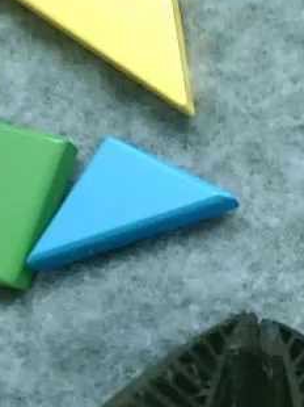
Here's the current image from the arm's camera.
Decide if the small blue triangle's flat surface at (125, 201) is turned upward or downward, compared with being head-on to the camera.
up
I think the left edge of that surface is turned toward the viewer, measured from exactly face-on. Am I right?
no
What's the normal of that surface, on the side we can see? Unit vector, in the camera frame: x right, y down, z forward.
x=-0.29, y=-0.24, z=-0.93
